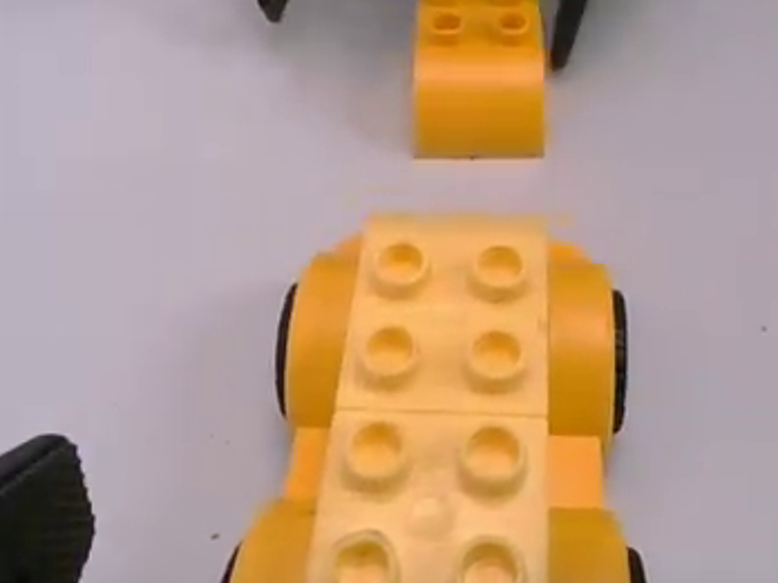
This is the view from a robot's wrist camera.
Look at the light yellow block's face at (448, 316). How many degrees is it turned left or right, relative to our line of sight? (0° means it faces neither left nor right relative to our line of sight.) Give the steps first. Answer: Normal (right, down, forward): x=-0.10, y=-0.58, z=-0.81
Result: left by 3 deg
